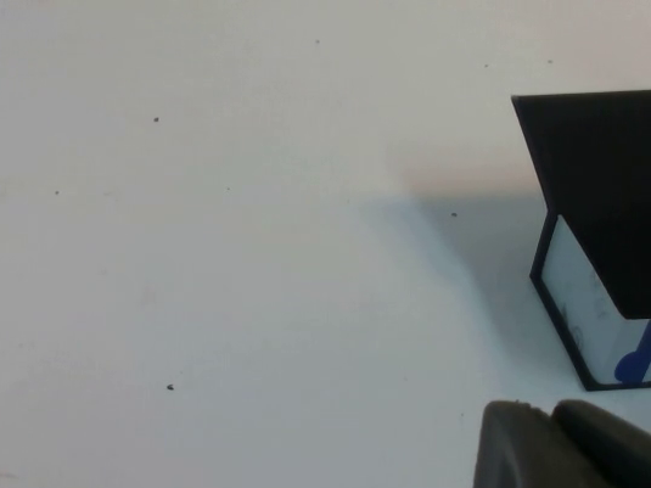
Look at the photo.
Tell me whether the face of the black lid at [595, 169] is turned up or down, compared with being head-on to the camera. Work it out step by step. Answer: Normal (right, down, forward): x=0.03, y=-0.63, z=-0.78
Result: Up.
